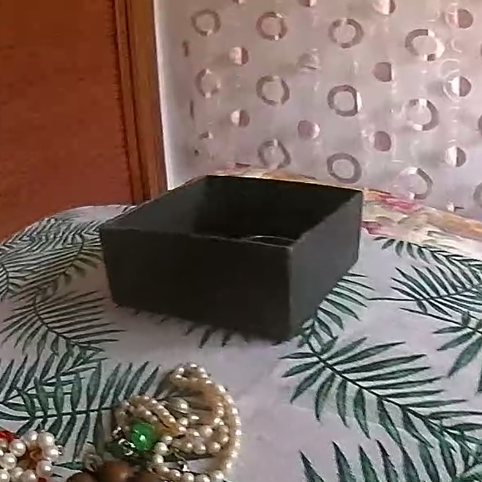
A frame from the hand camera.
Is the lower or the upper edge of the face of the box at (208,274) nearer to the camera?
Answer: upper
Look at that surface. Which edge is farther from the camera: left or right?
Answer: left
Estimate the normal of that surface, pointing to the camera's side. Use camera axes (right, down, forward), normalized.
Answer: x=-0.47, y=0.35, z=-0.81
